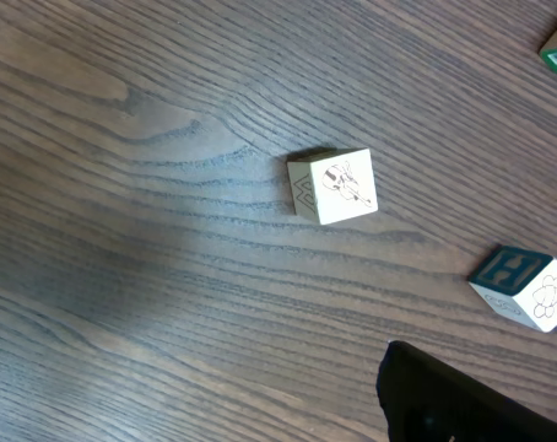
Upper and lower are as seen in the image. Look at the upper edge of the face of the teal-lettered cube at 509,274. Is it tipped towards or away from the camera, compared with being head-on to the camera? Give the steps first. Normal (right, down, forward): x=-0.60, y=-0.68, z=-0.42
Result: away
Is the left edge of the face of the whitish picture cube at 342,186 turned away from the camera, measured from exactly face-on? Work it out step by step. Normal (right, down, forward): x=0.34, y=0.14, z=-0.93
Result: nope
